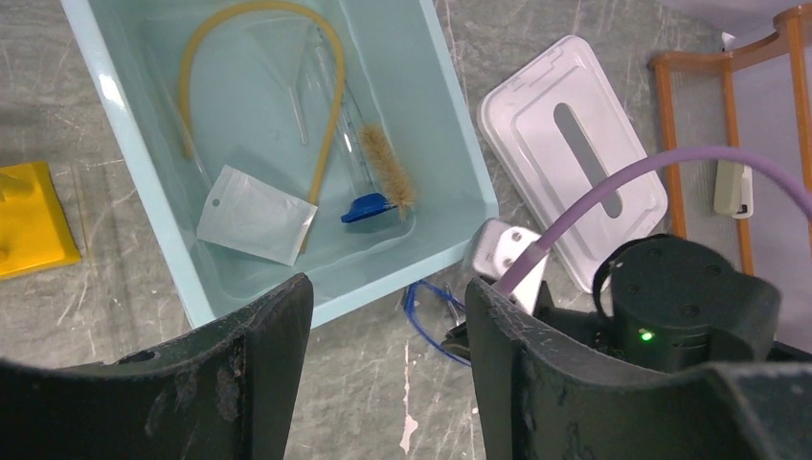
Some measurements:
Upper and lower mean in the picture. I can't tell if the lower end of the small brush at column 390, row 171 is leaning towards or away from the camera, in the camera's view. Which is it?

towards the camera

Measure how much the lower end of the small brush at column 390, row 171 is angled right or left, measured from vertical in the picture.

right by 27°

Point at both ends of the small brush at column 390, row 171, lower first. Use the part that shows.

column 412, row 216 and column 366, row 124

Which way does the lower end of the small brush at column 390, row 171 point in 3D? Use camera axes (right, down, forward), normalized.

x=0.44, y=0.87, z=-0.23

